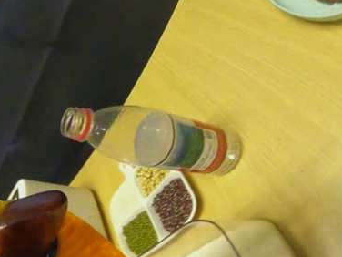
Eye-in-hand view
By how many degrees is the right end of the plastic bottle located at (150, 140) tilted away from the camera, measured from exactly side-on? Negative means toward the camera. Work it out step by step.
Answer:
Ends: right (239, 155); left (61, 121)
Axis, left to right (right, down, forward): (0.83, 0.20, 0.52)
Result: 31
